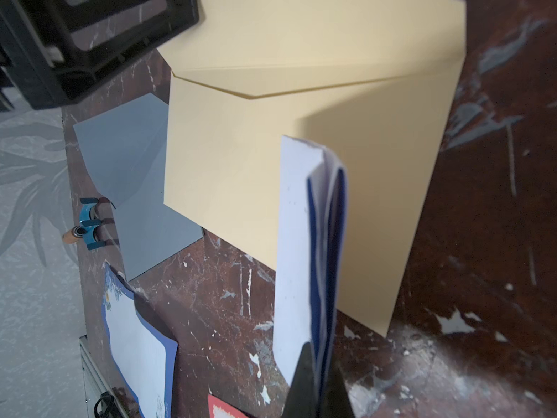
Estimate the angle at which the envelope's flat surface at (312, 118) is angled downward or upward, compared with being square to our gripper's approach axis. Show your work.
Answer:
Normal (right, down, forward): (-0.69, 0.12, -0.71)
Fingers: (0.15, -0.42, 0.89)
Result: 17 degrees up.
